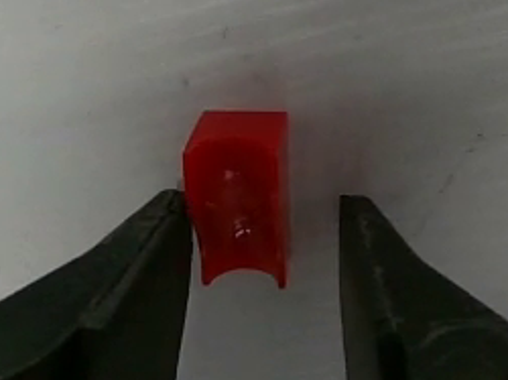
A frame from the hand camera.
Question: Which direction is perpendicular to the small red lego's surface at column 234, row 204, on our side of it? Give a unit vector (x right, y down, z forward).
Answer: (-0.10, 0.49, -0.86)

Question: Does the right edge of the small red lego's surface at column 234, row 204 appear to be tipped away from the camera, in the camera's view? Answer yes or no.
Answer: no

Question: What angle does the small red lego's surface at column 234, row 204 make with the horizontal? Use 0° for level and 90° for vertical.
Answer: 3°

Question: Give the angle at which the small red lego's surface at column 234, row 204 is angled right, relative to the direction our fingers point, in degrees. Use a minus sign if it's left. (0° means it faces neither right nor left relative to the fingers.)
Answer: -3

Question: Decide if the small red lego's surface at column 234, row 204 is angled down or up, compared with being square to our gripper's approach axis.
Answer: up

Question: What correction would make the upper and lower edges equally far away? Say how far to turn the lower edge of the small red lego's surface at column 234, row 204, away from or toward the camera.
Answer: turn it 31° toward the camera

